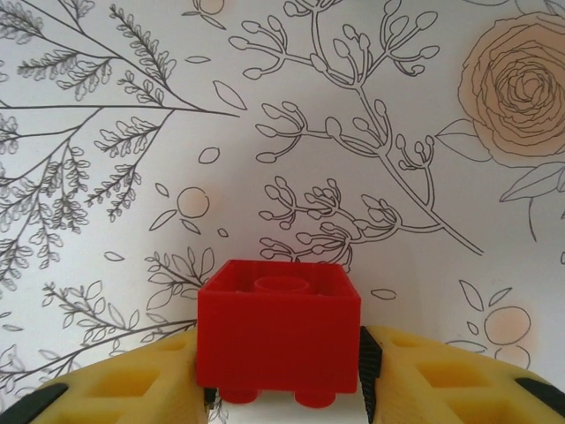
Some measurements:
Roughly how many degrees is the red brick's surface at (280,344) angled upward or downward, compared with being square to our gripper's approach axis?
up by 22°
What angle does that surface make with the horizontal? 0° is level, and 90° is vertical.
1°
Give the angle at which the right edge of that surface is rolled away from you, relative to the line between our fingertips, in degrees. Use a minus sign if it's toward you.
-3
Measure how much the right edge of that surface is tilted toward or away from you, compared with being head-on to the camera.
toward by 4°
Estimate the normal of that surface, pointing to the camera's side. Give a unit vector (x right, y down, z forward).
x=-0.06, y=0.05, z=-1.00
